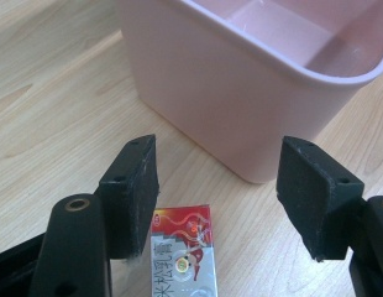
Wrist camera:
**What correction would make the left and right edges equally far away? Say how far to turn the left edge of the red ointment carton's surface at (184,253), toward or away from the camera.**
Turn it away from the camera by 1 degree.

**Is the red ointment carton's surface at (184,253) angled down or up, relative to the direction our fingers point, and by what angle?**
Up by 44 degrees.

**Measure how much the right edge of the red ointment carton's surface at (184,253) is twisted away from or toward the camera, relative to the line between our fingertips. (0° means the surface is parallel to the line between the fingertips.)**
Away from the camera by 3 degrees.

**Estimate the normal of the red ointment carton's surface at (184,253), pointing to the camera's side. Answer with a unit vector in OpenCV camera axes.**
(0.05, -0.45, -0.89)

